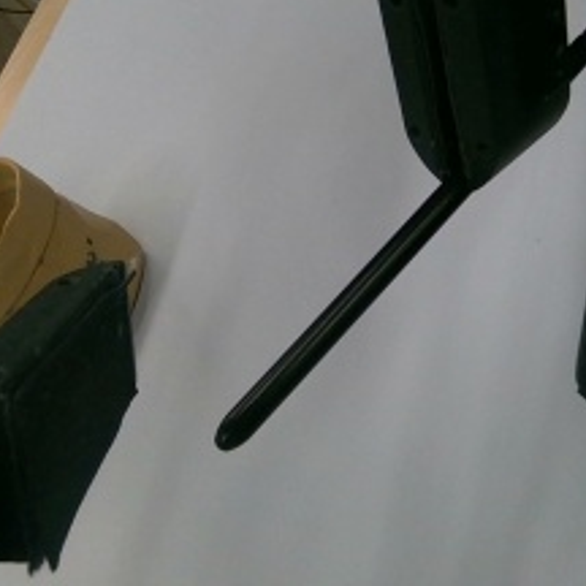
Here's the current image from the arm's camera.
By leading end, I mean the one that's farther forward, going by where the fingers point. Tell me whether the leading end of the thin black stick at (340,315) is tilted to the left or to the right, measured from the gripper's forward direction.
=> right
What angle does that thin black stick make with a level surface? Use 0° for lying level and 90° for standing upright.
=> 14 degrees
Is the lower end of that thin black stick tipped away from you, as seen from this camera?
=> nope
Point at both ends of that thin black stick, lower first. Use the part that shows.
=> (220,448) and (459,184)
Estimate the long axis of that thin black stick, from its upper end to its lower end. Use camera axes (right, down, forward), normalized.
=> x=-0.67, y=0.71, z=-0.21
